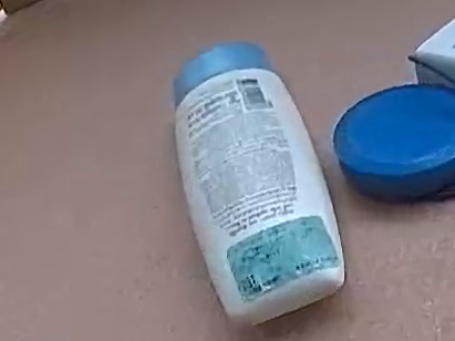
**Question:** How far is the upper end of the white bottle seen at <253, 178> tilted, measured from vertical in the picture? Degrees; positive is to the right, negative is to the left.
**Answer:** -14

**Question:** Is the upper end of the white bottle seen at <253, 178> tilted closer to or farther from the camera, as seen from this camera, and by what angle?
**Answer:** 49° farther from the camera.

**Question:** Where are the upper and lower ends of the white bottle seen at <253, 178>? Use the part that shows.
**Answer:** <221, 44> and <287, 314>

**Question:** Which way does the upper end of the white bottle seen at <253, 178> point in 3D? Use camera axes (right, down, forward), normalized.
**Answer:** [-0.15, -0.66, 0.74]

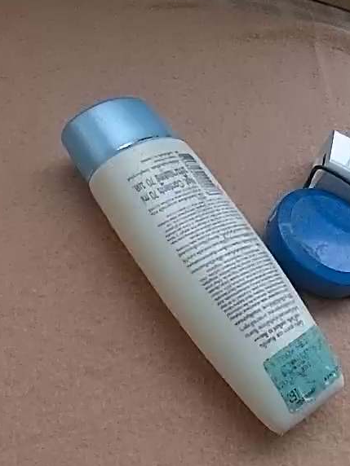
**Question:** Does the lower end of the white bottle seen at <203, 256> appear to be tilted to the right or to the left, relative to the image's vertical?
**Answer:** To the right.

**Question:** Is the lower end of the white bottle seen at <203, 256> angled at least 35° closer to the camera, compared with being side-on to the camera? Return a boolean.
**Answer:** False

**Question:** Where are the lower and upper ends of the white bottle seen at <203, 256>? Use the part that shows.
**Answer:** <312, 413> and <93, 103>

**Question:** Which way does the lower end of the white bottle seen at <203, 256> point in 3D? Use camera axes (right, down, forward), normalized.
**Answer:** [0.54, 0.77, -0.35]

